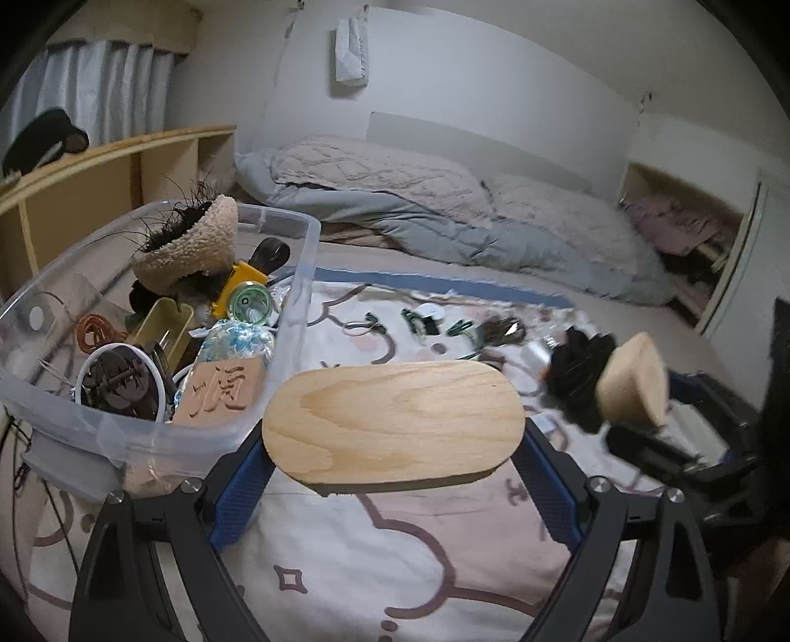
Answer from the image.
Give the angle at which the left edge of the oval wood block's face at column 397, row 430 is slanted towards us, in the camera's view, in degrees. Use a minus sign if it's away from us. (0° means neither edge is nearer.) 1
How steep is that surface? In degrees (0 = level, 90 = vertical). 21°.
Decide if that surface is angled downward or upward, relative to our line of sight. Up.
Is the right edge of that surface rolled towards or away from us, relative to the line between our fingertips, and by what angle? 0°.
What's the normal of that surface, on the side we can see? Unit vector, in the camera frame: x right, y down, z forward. x=0.01, y=-0.62, z=-0.79
